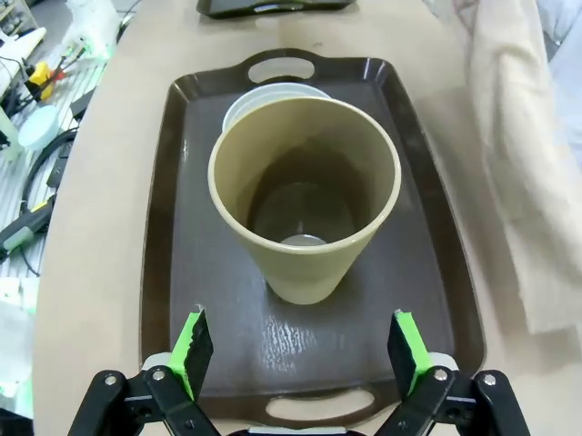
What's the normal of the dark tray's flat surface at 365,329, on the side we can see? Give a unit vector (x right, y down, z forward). (-0.04, -0.44, -0.90)
